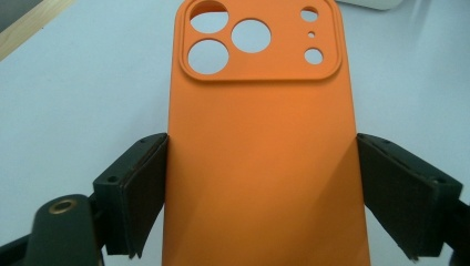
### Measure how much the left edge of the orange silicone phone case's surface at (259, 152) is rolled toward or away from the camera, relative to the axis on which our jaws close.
0 deg.

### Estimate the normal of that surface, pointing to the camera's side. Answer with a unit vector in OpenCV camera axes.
(0.00, -0.19, -0.98)

